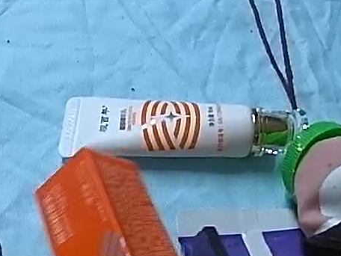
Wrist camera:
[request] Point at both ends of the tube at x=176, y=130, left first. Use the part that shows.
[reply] x=59, y=125 and x=294, y=134
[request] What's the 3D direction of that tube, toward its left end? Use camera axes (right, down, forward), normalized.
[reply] [-1.00, -0.04, 0.03]
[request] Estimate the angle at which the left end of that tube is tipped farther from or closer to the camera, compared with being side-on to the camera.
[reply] 1 degree farther.
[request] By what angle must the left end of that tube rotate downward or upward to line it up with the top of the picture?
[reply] Turn it 2 degrees down.
